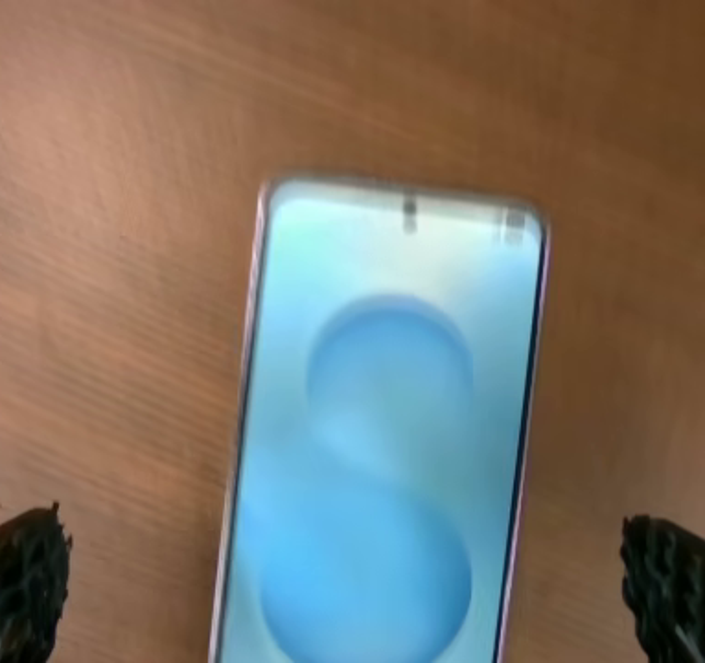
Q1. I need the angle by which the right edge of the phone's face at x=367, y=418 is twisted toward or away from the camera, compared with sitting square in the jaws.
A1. 5° away from the camera

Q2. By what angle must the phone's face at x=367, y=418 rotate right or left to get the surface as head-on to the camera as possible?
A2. turn it 7° left

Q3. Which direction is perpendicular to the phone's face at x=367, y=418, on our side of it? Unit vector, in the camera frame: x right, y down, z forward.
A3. [0.09, -0.01, -1.00]

